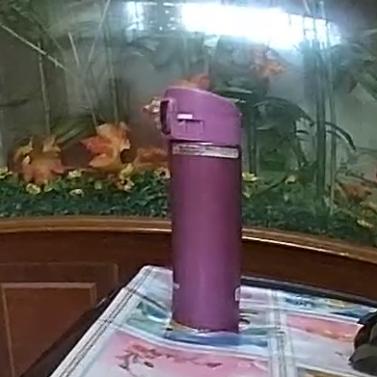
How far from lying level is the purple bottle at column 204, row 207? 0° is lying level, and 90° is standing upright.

84°

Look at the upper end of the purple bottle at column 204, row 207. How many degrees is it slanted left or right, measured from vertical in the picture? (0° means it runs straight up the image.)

Left by 2°

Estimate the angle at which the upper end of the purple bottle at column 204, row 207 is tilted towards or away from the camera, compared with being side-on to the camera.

Towards the camera by 7°

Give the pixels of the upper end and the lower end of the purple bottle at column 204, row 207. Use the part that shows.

column 196, row 87 and column 205, row 330

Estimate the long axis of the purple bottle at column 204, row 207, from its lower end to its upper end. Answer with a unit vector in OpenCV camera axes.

(0.00, -1.00, -0.09)

